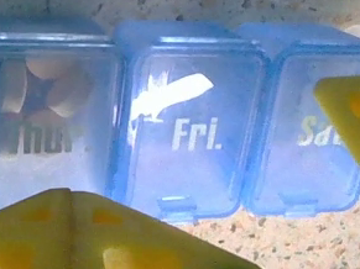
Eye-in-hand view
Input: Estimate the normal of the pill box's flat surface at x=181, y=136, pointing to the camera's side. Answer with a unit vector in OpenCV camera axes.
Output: (0.34, 0.47, -0.81)
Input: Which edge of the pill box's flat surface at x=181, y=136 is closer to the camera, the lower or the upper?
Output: the upper edge
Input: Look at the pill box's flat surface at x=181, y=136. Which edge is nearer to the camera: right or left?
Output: the left edge
